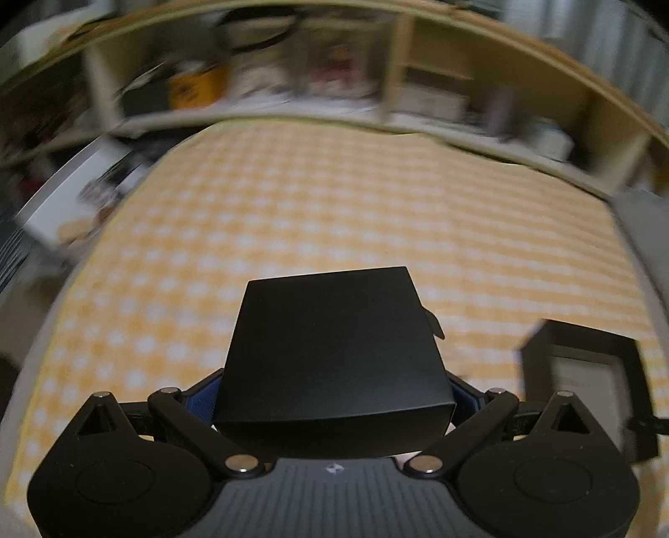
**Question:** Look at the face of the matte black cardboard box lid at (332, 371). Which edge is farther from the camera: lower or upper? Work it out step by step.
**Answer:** Normal (right, down, forward): x=-0.08, y=-0.78, z=-0.62
Result: Upper

